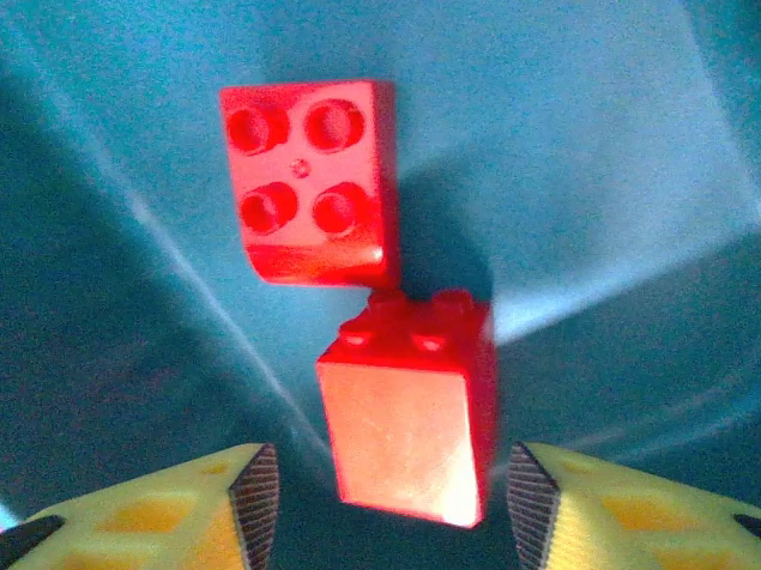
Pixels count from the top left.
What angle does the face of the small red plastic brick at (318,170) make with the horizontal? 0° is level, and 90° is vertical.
3°
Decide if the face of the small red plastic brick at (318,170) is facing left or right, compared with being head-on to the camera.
Left
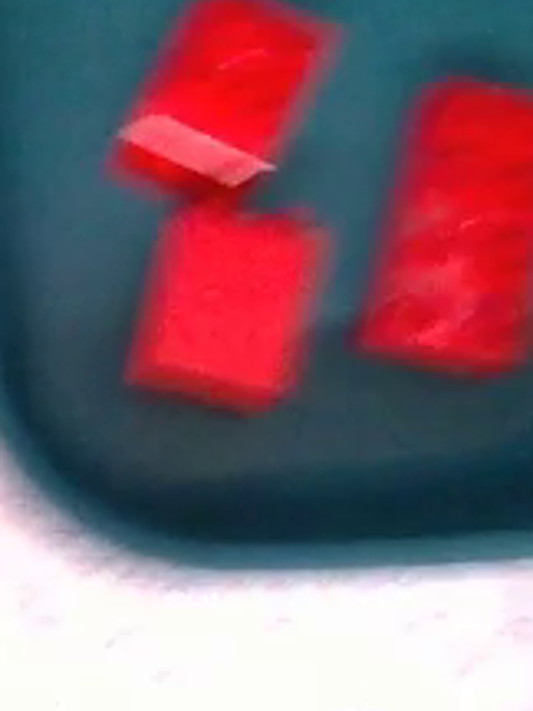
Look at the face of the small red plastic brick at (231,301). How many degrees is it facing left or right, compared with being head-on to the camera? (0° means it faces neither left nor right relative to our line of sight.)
8° right
